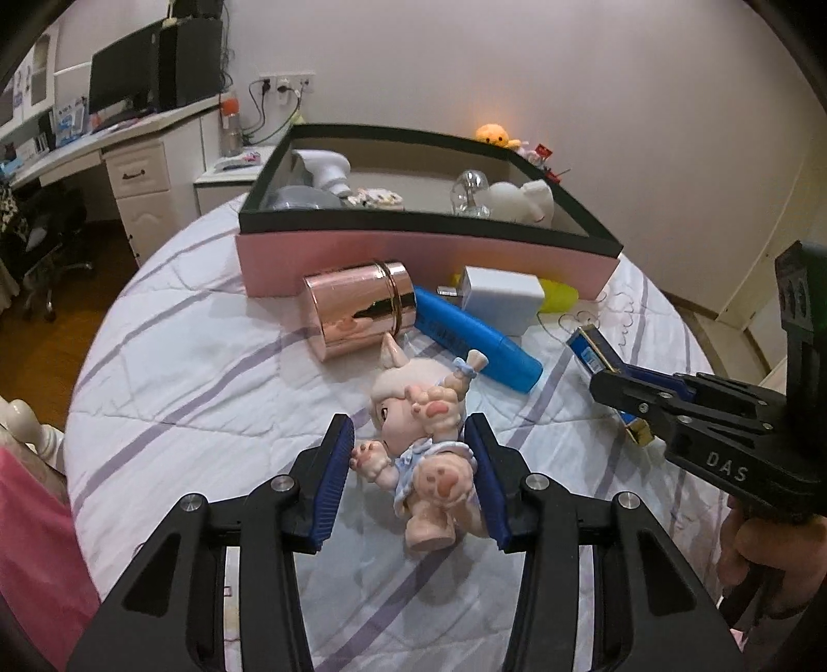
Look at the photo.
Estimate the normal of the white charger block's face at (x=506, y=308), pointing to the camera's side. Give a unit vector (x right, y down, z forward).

[0.10, 0.69, -0.72]

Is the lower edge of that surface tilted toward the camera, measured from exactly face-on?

No

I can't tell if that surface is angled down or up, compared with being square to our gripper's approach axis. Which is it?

Down

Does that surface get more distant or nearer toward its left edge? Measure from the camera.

Nearer

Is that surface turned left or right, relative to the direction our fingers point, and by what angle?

5° right

